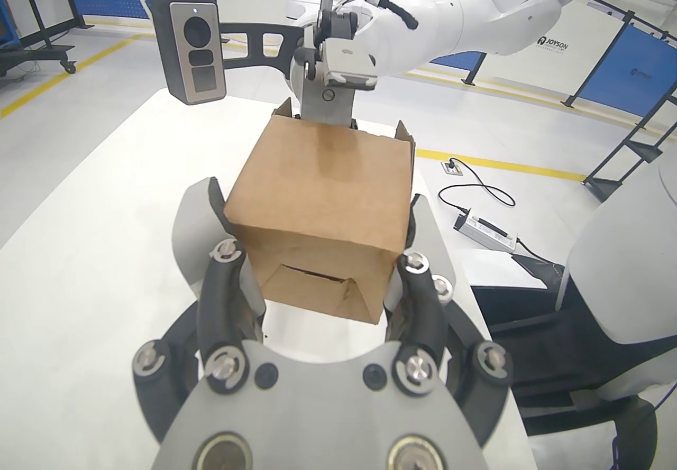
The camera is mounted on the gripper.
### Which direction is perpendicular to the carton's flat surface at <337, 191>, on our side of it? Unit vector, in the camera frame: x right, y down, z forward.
[0.11, -0.46, -0.88]

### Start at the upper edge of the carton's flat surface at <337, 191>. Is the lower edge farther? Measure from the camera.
no

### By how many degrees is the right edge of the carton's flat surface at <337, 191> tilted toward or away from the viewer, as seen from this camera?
7° away

